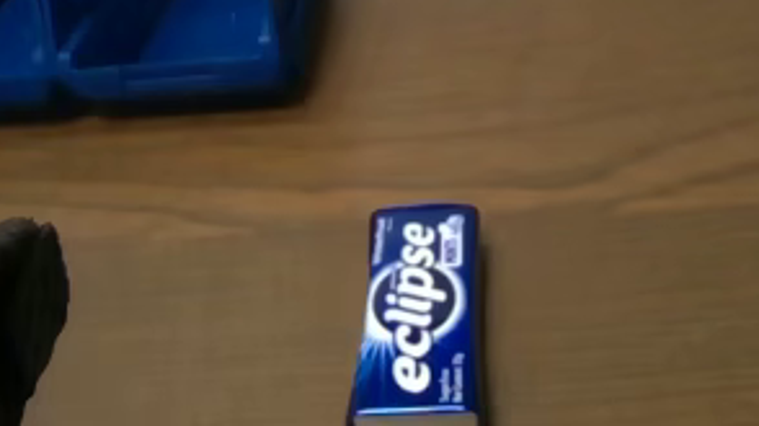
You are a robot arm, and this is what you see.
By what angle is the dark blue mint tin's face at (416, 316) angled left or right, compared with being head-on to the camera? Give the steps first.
Normal (right, down, forward): x=-0.07, y=-0.70, z=-0.72
Result: 3 degrees left.

